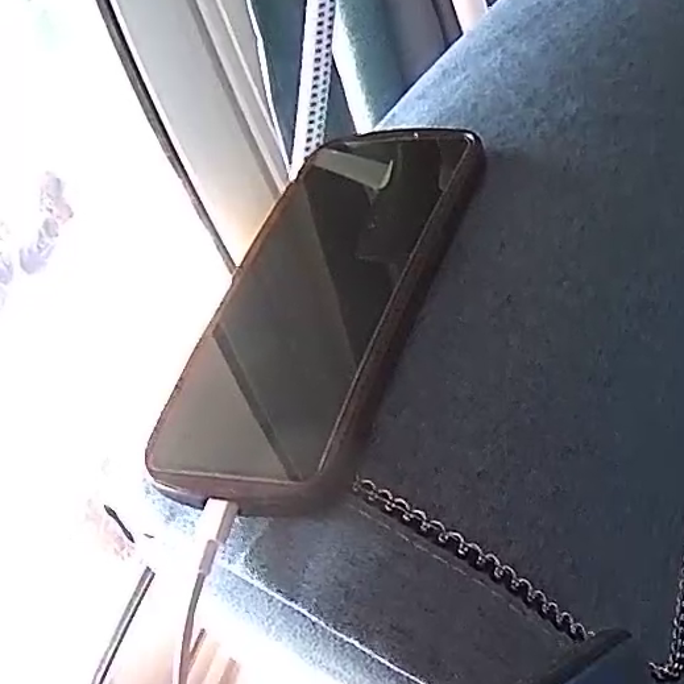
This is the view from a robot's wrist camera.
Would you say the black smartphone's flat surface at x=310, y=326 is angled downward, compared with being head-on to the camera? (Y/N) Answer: N
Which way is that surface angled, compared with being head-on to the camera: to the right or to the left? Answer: Left
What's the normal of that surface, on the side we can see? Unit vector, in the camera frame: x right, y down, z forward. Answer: (-0.33, -0.68, -0.65)
